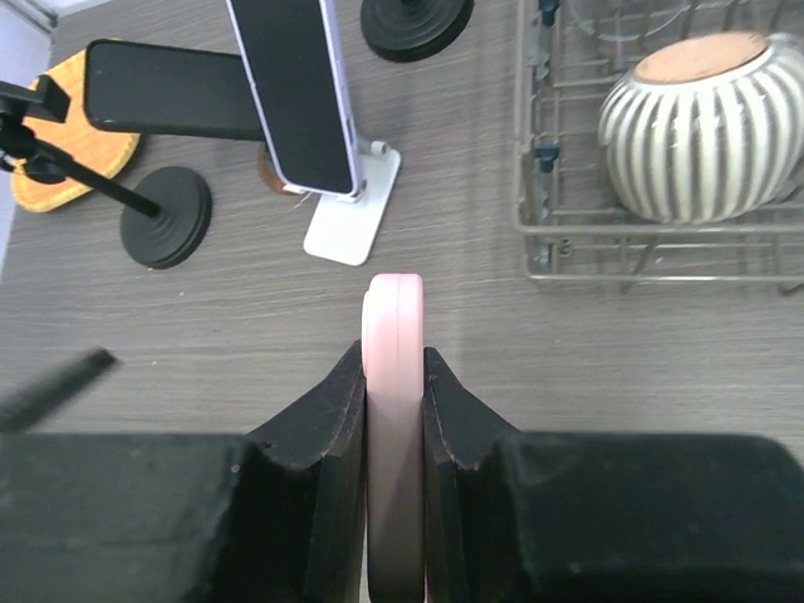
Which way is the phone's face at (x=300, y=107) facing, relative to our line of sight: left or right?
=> left
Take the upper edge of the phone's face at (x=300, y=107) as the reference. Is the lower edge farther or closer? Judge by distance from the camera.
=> farther
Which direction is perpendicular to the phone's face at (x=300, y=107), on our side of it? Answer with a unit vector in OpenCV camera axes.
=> [-0.43, 0.66, -0.62]
